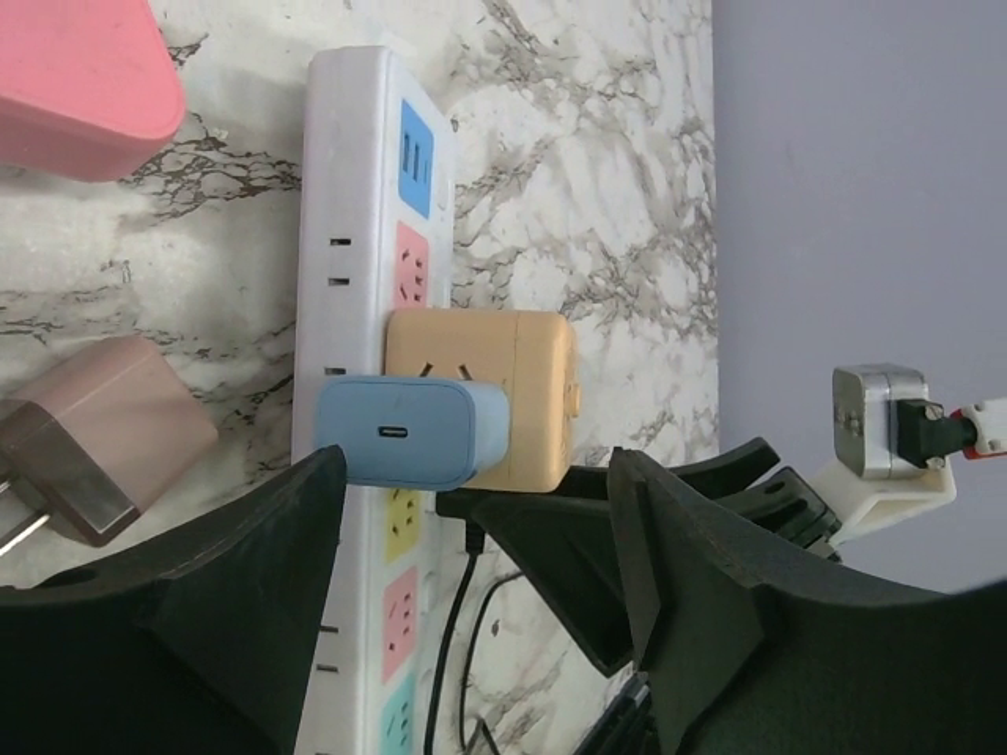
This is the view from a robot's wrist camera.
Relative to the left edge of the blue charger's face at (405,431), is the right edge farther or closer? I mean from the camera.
closer
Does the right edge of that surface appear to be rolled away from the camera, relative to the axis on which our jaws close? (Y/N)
N
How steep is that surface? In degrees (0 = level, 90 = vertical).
64 deg
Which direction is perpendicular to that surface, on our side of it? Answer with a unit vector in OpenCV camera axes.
[-0.15, -0.01, -0.99]
